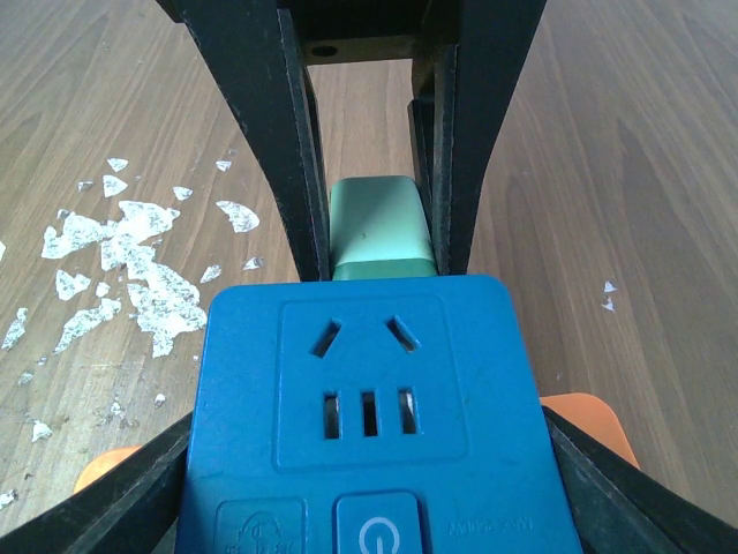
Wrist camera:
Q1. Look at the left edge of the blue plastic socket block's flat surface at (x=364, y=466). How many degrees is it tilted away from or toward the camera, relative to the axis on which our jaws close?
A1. Toward by 2 deg

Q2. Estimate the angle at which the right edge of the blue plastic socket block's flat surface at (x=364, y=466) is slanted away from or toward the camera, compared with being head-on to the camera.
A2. Away by 1 deg

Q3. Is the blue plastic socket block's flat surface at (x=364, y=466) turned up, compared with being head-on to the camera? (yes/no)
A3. Yes

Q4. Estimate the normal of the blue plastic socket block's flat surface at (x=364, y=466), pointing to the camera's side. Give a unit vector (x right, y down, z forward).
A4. (0.02, -0.56, -0.83)

